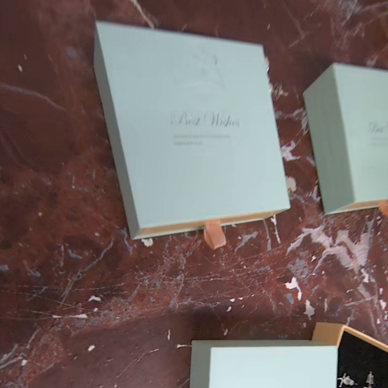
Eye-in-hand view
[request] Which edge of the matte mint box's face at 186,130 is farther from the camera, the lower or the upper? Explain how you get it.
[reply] Normal (right, down, forward): x=0.30, y=-0.26, z=-0.92
Result: The upper edge
